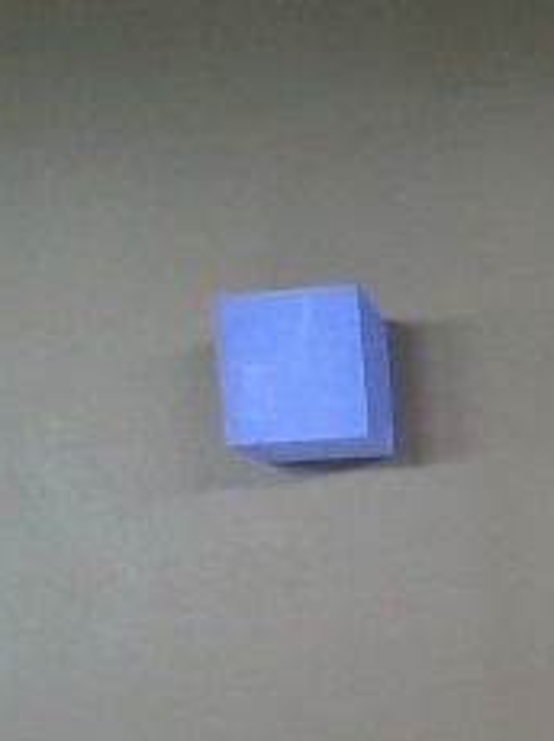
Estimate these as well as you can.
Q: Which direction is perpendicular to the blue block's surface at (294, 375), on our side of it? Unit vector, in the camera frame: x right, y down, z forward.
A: x=-0.27, y=-0.12, z=-0.95
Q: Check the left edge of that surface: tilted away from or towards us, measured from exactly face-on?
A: away
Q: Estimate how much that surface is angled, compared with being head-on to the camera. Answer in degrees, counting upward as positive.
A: 7
